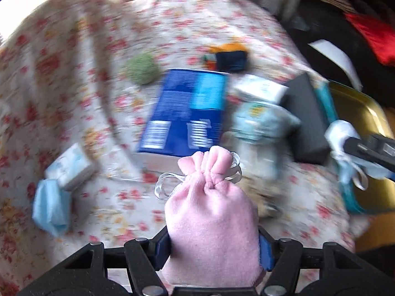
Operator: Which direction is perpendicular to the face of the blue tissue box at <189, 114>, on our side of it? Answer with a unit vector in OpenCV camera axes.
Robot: [0.00, -0.50, -0.87]
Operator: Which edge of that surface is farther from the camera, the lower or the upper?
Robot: upper
